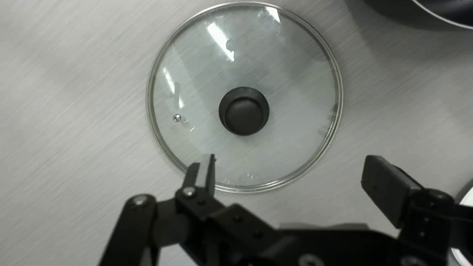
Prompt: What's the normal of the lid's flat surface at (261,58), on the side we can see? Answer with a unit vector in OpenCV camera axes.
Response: [-0.10, 0.32, -0.94]

